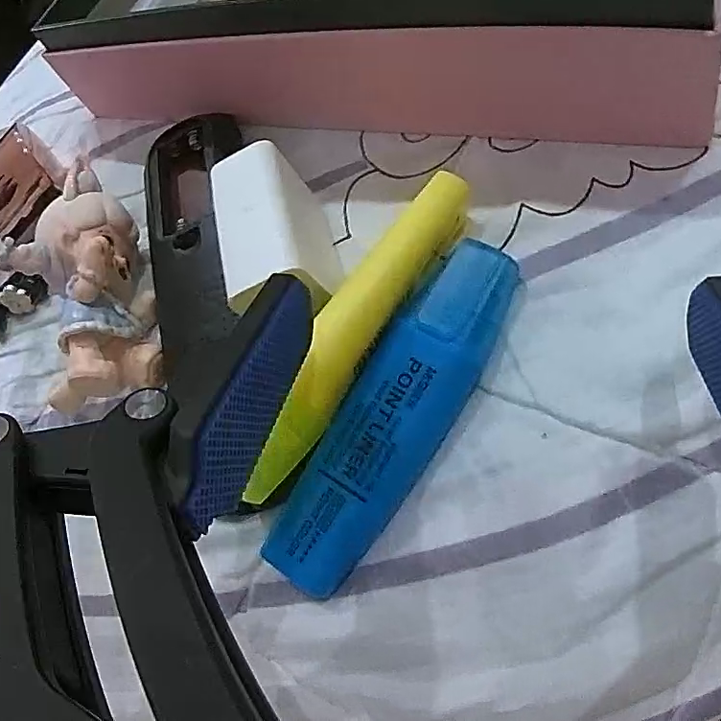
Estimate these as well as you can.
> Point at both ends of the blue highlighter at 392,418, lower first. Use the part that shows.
291,584 and 491,246
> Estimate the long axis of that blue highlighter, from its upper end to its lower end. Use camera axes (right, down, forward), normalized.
(-0.52, 0.86, -0.02)
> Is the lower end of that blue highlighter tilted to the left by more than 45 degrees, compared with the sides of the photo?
no
